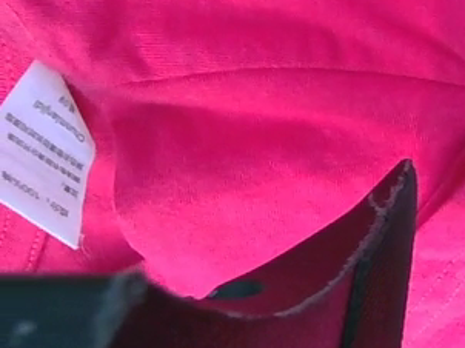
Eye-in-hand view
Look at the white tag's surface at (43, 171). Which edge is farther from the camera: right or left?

right

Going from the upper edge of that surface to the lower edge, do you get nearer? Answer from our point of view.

yes

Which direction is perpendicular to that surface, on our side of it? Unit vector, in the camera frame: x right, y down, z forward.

[0.81, -0.33, -0.49]

